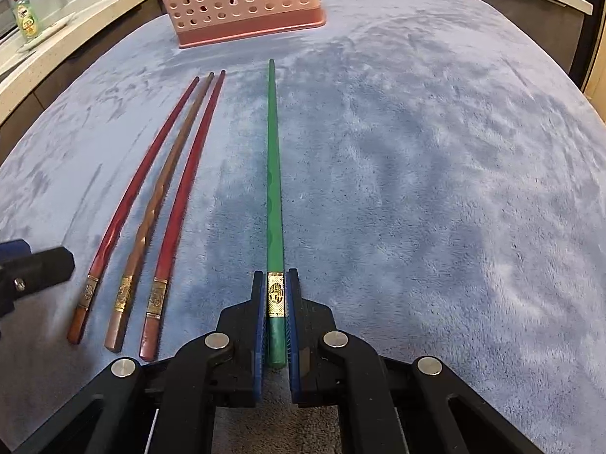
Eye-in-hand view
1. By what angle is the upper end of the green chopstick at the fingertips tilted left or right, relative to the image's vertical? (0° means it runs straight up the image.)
Left by 1°
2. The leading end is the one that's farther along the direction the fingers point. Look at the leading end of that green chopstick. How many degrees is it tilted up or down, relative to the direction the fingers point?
Up by 37°
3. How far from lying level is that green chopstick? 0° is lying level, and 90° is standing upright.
1°
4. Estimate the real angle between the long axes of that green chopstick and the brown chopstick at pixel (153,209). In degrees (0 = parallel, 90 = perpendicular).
5°
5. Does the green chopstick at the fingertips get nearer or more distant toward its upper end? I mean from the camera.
More distant
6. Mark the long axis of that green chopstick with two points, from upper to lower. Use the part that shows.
(271,59) and (277,368)
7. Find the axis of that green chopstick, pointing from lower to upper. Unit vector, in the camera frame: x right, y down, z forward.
x=-0.07, y=-0.83, z=0.56
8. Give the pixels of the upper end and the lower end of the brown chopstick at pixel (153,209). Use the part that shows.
(212,72) and (111,351)
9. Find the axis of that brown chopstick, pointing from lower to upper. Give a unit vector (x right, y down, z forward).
x=0.01, y=-0.83, z=0.56
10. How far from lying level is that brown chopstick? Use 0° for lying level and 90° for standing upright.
1°
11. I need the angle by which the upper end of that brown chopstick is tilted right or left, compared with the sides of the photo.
Right by 20°
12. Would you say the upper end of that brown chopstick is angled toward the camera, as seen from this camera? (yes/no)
No
